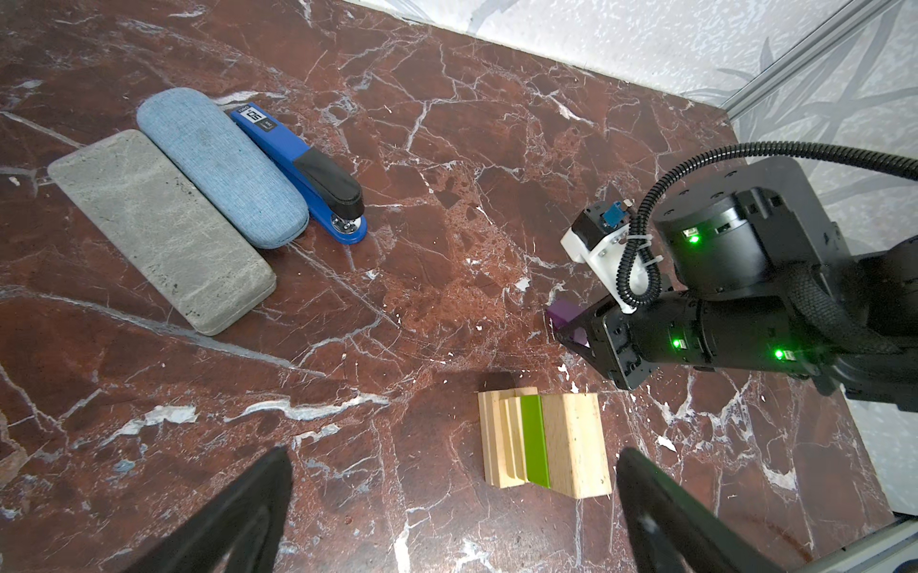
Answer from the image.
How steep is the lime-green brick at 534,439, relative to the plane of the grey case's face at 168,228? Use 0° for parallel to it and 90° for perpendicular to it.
1°
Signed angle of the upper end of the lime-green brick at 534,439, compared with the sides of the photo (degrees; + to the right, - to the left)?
-5
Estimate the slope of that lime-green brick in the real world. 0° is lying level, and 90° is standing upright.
1°
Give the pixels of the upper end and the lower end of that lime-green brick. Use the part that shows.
529,395 and 538,487
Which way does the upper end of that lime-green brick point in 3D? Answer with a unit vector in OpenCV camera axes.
(-0.04, -0.95, 0.30)
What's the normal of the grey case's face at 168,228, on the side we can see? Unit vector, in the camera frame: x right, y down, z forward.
(0.34, -0.32, -0.89)
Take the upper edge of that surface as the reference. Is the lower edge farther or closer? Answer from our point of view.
closer
